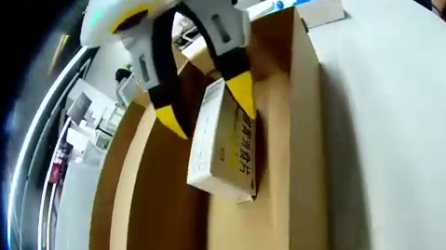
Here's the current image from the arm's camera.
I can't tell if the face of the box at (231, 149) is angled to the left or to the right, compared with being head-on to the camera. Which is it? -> Right.
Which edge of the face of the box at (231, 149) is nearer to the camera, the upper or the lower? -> Lower.
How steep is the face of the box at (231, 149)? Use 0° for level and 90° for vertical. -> 88°.
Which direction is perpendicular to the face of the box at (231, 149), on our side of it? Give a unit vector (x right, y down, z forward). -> (0.75, -0.33, -0.57)
